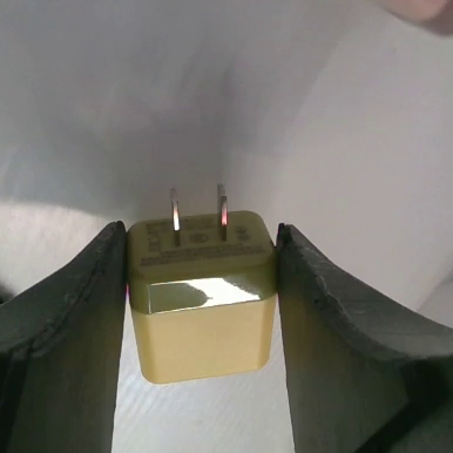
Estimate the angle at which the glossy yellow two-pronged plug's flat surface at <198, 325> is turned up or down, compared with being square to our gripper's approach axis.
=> 20 degrees up
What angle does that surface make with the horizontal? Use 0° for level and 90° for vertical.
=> 13 degrees
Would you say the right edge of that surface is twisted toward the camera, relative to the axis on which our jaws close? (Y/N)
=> N
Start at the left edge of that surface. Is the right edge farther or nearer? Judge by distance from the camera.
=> farther
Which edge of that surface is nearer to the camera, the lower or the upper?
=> upper
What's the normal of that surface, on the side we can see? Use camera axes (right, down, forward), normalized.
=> (0.18, 0.59, -0.79)
